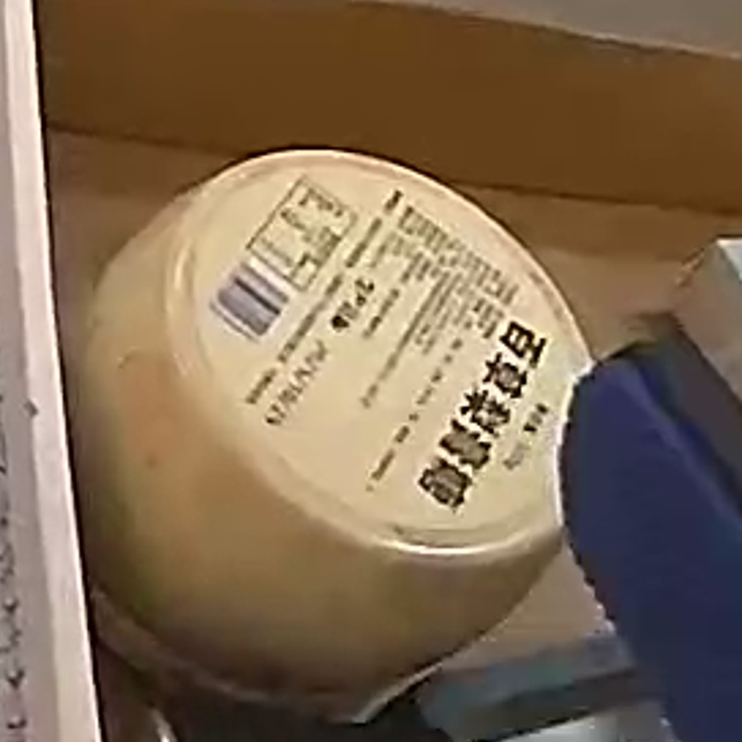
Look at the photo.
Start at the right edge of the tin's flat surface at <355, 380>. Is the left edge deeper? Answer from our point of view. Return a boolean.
False

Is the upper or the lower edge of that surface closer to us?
The lower edge

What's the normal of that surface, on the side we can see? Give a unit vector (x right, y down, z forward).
[0.47, -0.53, -0.71]

